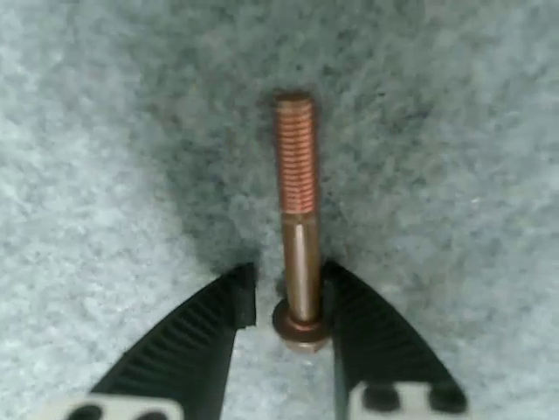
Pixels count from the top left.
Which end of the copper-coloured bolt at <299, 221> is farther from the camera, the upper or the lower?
Lower

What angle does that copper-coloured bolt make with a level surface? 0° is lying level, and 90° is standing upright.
5°

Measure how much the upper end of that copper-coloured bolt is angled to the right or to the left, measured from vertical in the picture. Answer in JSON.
{"direction": "left", "degrees": 1}

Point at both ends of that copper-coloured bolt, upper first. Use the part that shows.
<296, 93> and <302, 352>

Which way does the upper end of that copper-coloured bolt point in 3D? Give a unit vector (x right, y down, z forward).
[-0.05, -0.86, -0.51]

